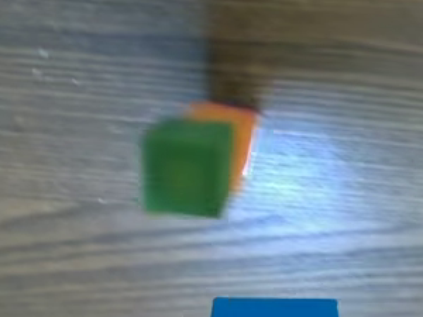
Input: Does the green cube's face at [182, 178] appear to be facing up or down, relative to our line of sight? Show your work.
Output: Normal (right, down, forward): (-0.19, 0.26, -0.95)
Result: Down
